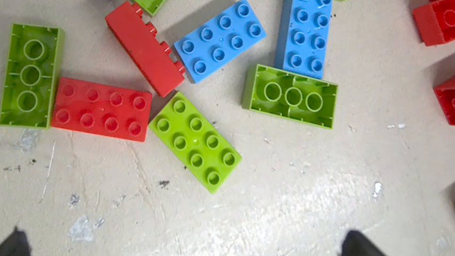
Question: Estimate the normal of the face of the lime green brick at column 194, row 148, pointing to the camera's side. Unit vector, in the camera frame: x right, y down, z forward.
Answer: x=0.24, y=0.07, z=-0.97

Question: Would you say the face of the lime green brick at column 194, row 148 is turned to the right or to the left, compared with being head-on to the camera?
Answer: right

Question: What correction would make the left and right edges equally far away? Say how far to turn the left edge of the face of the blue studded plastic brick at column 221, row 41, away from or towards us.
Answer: turn it 13 degrees away from us

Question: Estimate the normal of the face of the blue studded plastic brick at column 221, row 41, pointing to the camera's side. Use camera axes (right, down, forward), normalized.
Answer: x=0.24, y=0.06, z=-0.97

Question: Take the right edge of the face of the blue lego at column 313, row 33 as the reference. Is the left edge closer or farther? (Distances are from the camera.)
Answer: closer

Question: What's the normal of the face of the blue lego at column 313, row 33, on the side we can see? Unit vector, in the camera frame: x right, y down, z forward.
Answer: x=0.24, y=0.08, z=-0.97

